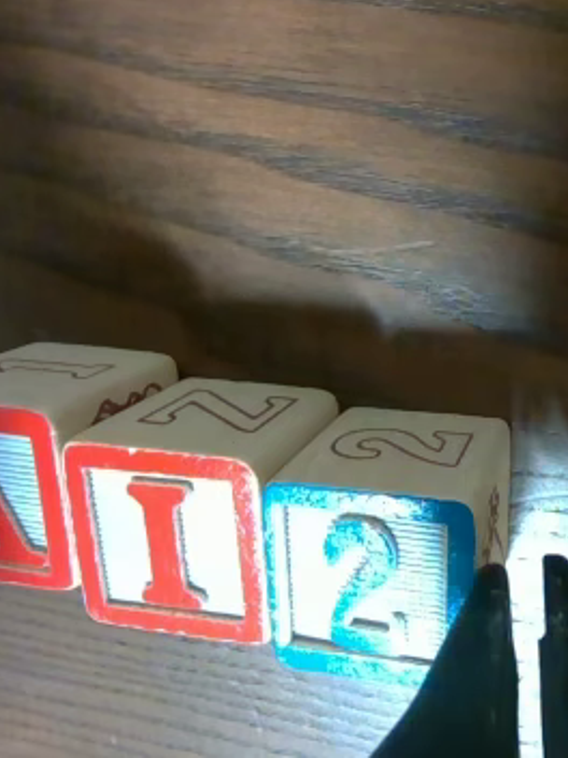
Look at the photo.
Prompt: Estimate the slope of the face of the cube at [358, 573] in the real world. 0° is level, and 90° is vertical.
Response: 2 degrees

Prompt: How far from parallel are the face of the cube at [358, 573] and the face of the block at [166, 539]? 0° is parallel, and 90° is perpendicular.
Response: 1 degree

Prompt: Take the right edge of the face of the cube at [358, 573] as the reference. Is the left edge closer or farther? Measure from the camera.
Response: Farther

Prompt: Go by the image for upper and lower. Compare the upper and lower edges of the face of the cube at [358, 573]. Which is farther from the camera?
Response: Lower

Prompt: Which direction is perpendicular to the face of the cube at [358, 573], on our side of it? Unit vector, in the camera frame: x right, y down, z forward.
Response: x=-0.42, y=0.27, z=-0.87

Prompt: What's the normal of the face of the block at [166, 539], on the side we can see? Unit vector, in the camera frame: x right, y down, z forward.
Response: x=-0.42, y=0.28, z=-0.86

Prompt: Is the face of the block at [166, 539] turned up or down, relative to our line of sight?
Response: Down

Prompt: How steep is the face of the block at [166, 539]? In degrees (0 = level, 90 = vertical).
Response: 1 degree

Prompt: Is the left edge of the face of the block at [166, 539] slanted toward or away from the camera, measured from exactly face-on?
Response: Away

